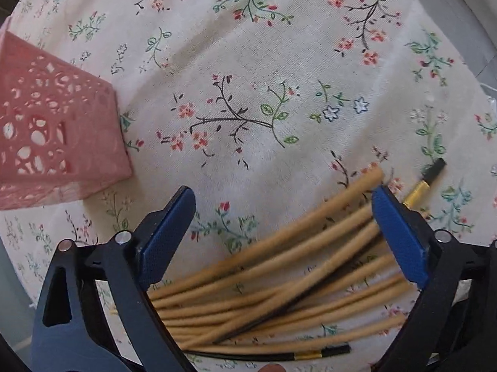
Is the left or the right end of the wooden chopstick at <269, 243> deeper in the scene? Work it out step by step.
Ends: right <382, 170>; left <149, 297>
Axis, left to right (right, down, forward): (0.83, -0.52, -0.19)
Result: the left end

